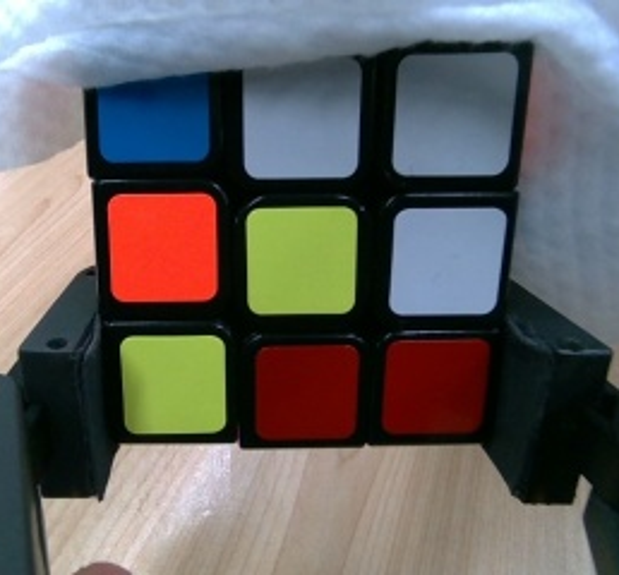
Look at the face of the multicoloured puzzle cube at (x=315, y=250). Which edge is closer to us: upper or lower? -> The upper edge.
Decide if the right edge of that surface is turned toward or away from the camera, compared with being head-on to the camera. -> Away from the camera.
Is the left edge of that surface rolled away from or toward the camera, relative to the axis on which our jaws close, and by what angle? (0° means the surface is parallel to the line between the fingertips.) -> Away from the camera by 1°.
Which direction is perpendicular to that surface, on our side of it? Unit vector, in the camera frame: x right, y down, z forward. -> x=0.13, y=0.23, z=-0.96
